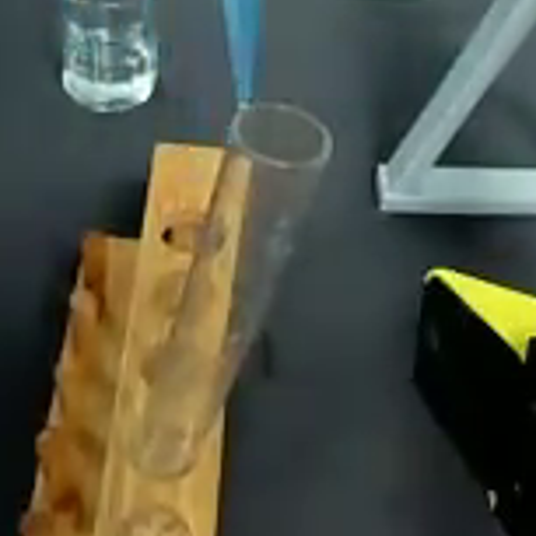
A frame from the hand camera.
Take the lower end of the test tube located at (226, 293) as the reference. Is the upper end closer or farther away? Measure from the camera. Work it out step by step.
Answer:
Ends: upper (294, 107); lower (151, 475)
Axis, lower to upper (right, down, forward): (0.27, -0.65, -0.71)
Result: Closer
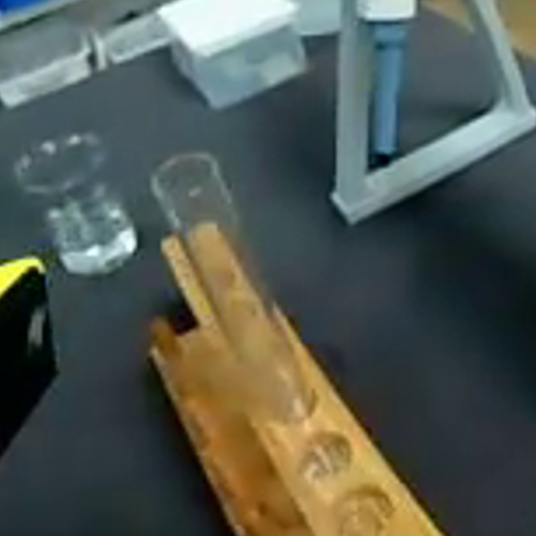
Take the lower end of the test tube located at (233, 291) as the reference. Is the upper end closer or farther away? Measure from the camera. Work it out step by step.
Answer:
Ends: upper (178, 156); lower (293, 422)
Axis, lower to upper (right, down, forward): (-0.25, -0.70, -0.66)
Result: Closer
